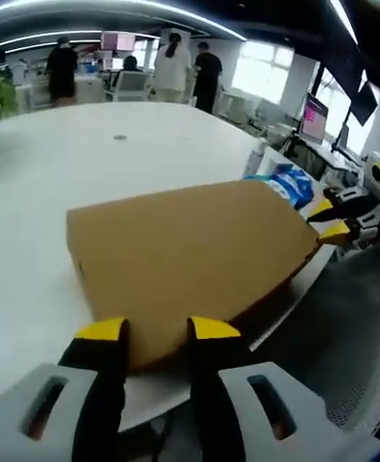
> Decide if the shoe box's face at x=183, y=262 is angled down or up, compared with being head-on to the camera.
up
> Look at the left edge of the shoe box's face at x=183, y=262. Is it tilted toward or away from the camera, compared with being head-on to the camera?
toward
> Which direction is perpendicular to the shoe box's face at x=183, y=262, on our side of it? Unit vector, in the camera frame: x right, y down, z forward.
x=0.27, y=-0.68, z=-0.69
